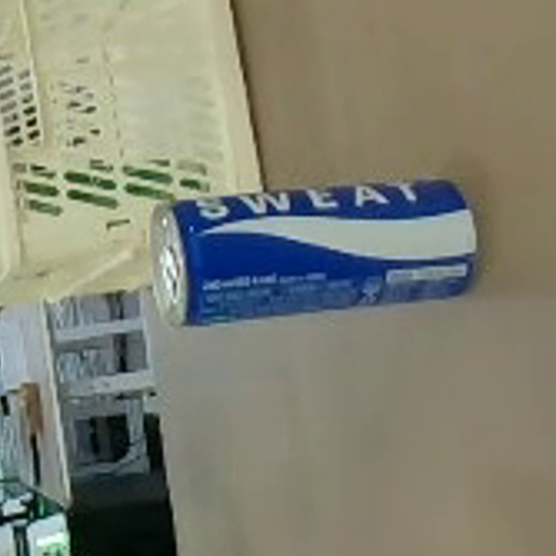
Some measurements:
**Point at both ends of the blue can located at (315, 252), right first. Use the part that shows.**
(478, 236) and (152, 271)

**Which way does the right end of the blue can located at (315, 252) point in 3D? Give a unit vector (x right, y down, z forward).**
[0.95, -0.12, 0.29]

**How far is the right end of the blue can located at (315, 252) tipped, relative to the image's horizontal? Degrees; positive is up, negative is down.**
6

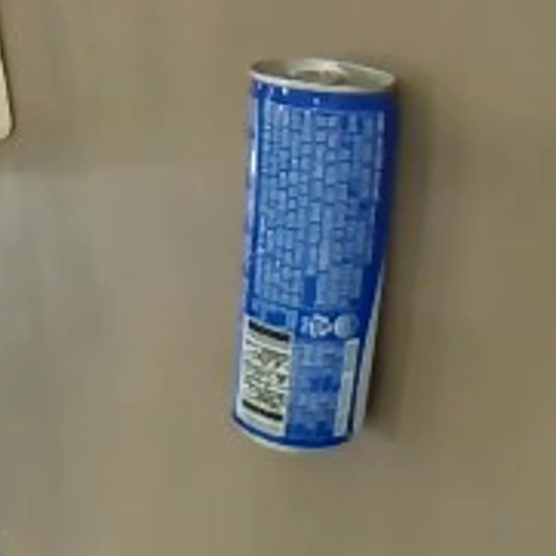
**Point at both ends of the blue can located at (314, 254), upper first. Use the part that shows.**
(325, 59) and (293, 448)

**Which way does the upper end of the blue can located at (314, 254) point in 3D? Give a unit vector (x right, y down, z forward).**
[0.08, -0.95, -0.31]

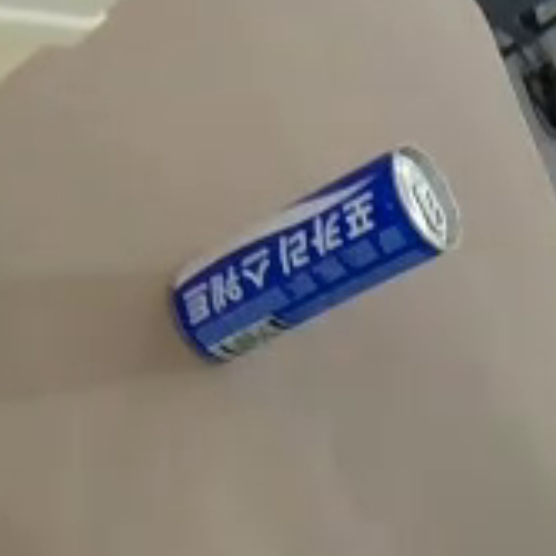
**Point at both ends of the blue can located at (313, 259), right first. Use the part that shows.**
(447, 187) and (181, 337)

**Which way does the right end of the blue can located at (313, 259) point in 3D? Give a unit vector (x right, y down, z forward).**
[0.76, -0.43, -0.48]

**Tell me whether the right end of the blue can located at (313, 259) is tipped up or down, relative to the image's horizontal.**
up

